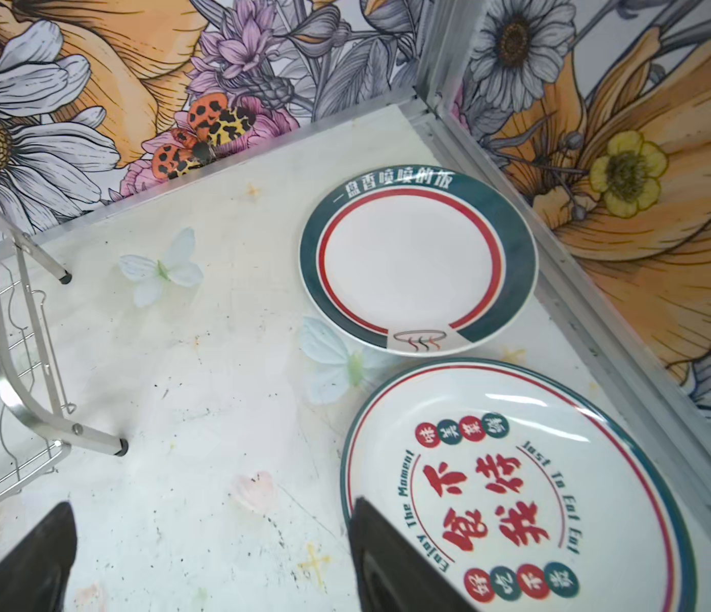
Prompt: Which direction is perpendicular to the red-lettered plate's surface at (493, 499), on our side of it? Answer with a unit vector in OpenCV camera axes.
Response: x=0.05, y=-0.43, z=-0.90

